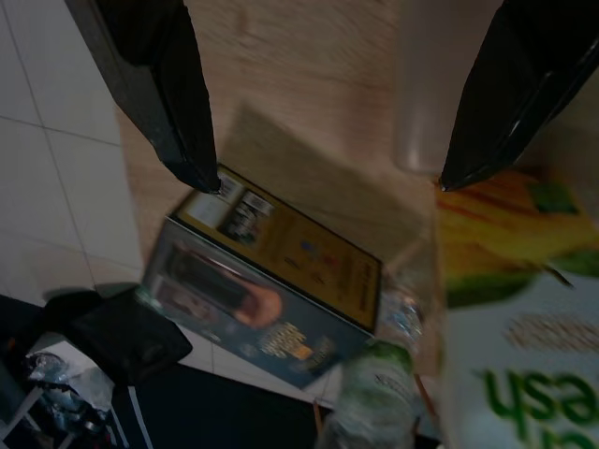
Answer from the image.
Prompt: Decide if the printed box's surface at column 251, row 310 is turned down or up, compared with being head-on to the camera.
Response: down

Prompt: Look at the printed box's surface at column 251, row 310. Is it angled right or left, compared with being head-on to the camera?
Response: left

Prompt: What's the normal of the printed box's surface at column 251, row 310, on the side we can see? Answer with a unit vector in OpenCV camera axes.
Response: x=-0.22, y=0.52, z=-0.82

